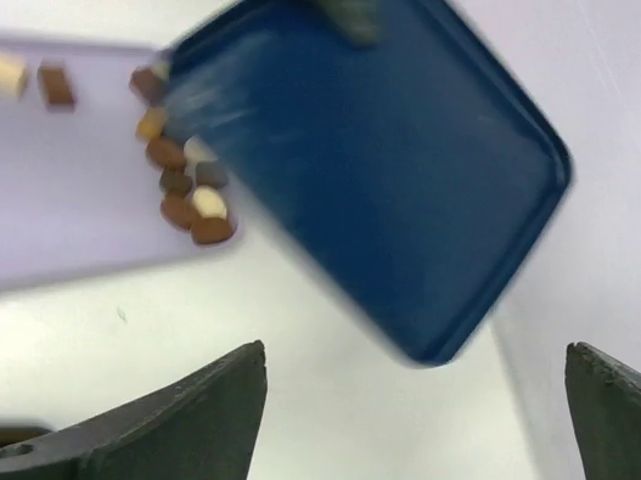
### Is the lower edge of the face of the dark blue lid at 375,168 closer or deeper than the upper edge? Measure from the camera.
Closer.

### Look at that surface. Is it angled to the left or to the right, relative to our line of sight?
Right.

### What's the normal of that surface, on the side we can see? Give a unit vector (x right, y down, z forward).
[0.37, -0.25, -0.90]

